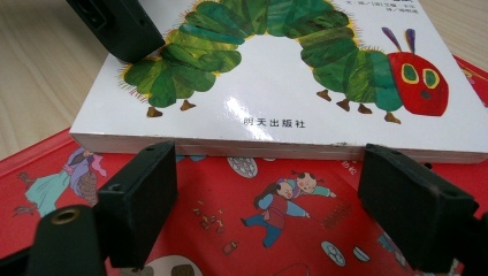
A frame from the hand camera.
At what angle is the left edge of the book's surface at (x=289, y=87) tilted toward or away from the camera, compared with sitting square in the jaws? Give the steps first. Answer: Normal (right, down, forward): (0.03, -0.50, -0.87)
Line between the fingertips: (1.00, 0.01, 0.01)
Result: 1° toward the camera
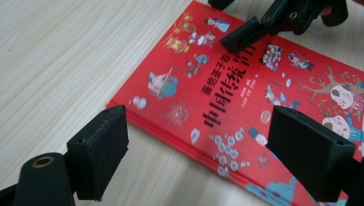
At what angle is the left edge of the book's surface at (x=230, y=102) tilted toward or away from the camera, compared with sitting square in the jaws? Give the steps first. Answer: Normal (right, down, forward): (0.05, -0.41, -0.91)
Line between the fingertips: (1.00, 0.00, 0.00)
Result: 3° toward the camera
